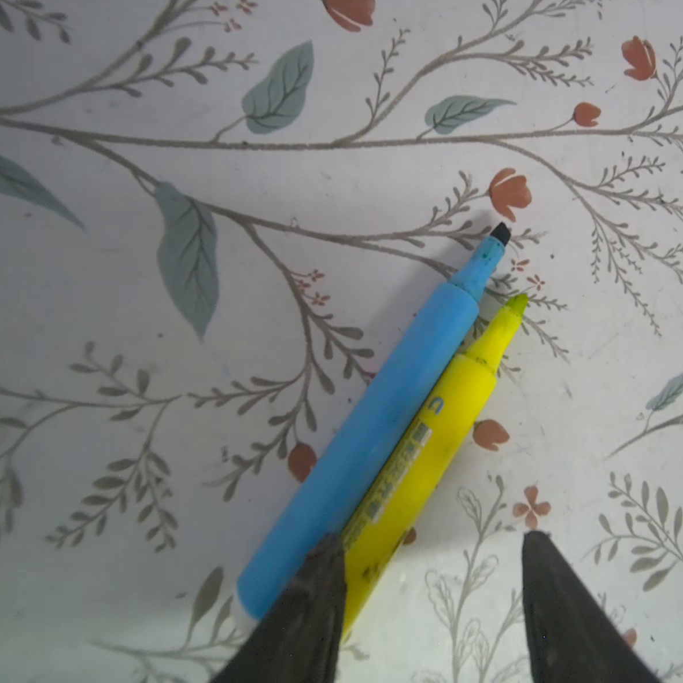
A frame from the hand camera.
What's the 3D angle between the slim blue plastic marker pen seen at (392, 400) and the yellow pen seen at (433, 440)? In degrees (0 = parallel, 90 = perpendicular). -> 3°
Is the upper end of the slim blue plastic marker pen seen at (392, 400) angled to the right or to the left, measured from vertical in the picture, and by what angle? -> 33° right
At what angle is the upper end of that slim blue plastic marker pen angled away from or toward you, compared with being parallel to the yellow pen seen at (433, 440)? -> 3° toward
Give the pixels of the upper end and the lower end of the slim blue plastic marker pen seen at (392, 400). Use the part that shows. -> (506, 226) and (249, 616)
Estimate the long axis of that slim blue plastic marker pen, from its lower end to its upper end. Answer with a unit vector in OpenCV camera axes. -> x=0.59, y=-0.81, z=0.01
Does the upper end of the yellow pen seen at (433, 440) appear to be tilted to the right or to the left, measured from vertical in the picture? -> right
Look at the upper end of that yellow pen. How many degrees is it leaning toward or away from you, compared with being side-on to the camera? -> 0°
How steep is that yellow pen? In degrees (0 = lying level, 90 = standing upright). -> 3°
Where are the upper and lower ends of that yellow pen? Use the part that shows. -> (523, 293) and (323, 618)
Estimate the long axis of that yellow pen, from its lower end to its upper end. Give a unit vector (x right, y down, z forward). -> x=0.59, y=-0.80, z=0.06
